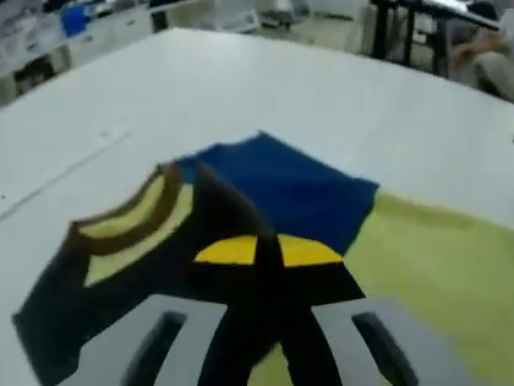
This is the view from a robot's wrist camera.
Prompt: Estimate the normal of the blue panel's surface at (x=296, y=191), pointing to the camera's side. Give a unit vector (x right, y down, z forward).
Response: (-0.11, -0.66, -0.74)

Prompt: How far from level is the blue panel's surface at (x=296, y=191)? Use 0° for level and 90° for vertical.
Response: 1 degree.

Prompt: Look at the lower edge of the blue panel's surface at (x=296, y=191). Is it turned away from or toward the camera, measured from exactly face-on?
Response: Toward.

